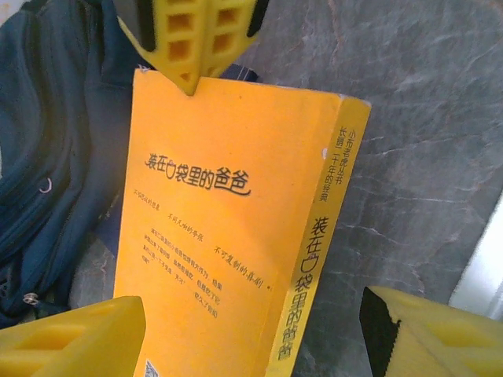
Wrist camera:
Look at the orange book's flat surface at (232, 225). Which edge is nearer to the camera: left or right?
the right edge
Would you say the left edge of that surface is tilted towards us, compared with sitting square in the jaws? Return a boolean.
false
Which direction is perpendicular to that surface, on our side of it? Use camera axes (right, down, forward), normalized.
x=-0.69, y=0.05, z=-0.73
